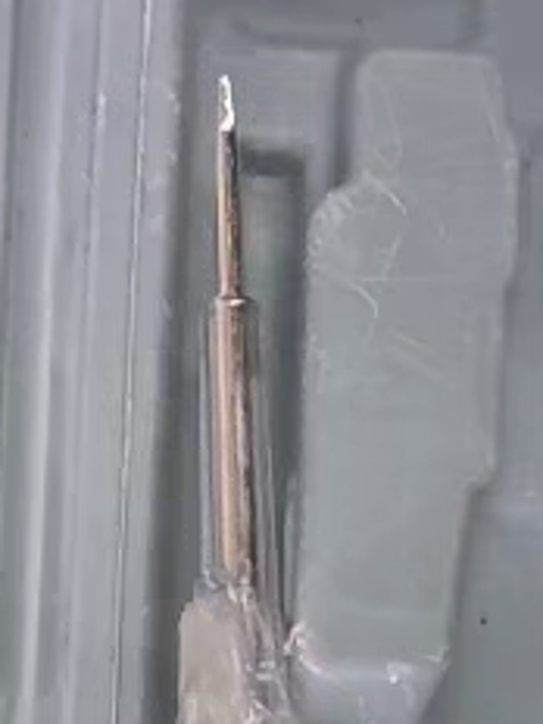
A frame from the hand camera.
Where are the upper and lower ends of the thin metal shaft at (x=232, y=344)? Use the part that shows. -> (x=226, y=79) and (x=238, y=582)
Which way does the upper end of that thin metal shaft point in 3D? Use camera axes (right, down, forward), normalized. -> (-0.04, -0.91, 0.41)
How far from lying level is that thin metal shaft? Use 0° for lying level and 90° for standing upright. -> 6 deg
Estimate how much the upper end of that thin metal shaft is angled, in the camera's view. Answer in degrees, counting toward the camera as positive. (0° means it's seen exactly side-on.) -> -26
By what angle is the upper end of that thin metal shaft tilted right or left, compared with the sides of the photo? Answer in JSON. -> {"direction": "left", "degrees": 1}
